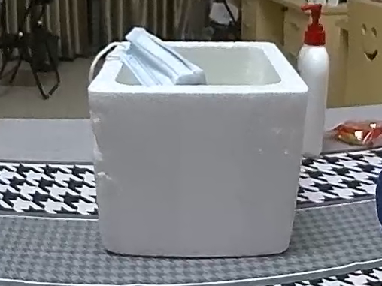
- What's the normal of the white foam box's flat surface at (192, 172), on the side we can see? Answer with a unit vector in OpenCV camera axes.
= x=0.00, y=0.42, z=-0.91
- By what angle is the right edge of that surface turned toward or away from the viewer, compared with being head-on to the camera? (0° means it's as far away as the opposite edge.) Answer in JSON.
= {"direction": "none", "degrees": 0}
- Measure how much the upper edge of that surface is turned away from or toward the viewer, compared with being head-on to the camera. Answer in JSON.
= {"direction": "toward", "degrees": 28}
